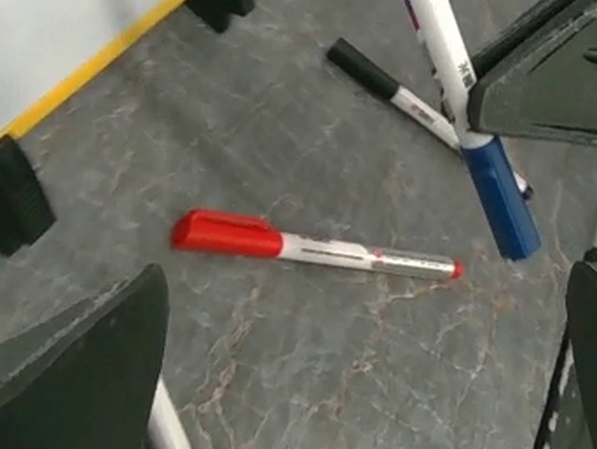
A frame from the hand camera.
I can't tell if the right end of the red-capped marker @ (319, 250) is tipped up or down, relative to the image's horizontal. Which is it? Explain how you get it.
Ends: right (463, 274); left (173, 225)
Result: down
